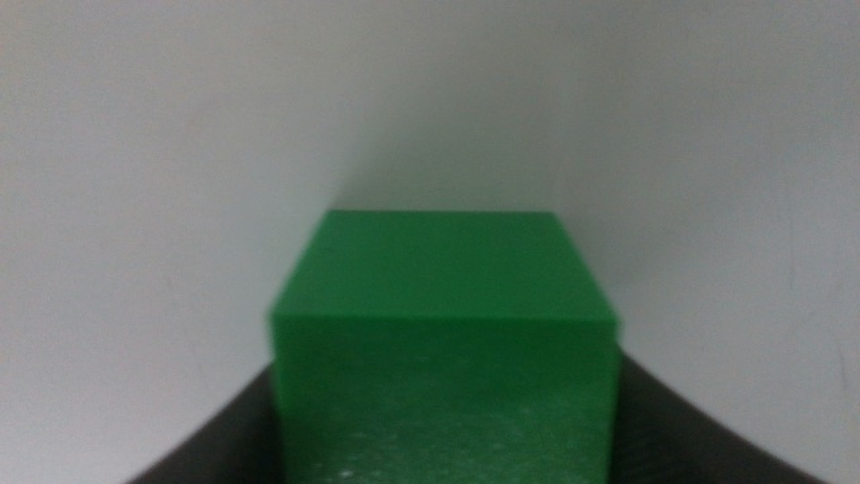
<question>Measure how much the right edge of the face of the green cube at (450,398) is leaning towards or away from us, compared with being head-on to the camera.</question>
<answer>away from us by 5 deg</answer>
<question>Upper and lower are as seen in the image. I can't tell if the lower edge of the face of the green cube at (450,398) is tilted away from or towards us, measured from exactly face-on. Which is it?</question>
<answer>away from us</answer>
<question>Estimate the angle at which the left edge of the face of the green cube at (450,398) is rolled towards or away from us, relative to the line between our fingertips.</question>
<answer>towards us by 2 deg</answer>
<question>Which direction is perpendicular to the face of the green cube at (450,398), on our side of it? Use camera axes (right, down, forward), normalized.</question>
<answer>x=0.04, y=0.22, z=-0.97</answer>
